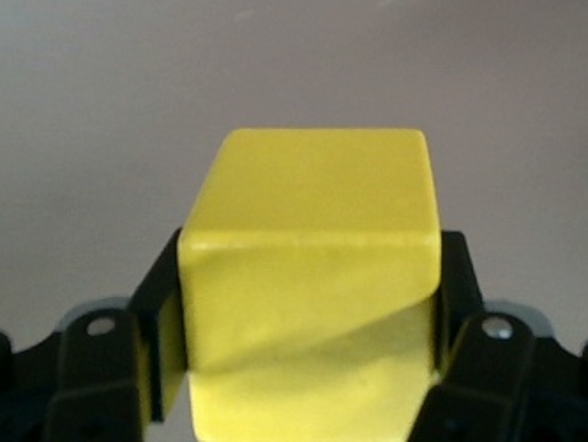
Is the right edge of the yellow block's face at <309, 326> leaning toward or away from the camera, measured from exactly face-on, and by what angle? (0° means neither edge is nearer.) 4° toward
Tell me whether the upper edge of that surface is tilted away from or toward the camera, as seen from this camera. Toward
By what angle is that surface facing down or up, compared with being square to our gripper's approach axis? 7° down
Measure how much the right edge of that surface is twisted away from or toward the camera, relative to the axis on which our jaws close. 0°
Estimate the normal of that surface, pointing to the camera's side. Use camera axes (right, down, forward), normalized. [-0.09, 0.49, -0.87]
